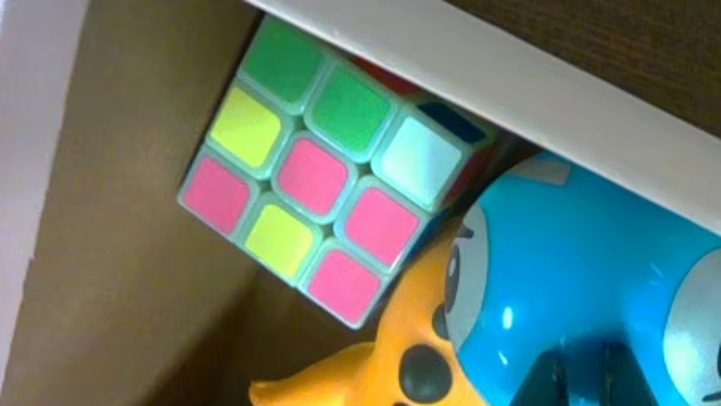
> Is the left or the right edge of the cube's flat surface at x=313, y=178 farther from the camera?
left
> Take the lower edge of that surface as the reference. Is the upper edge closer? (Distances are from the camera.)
yes
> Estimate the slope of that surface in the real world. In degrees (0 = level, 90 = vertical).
1 degree
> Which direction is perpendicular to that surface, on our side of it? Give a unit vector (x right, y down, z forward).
x=-0.44, y=0.25, z=-0.86
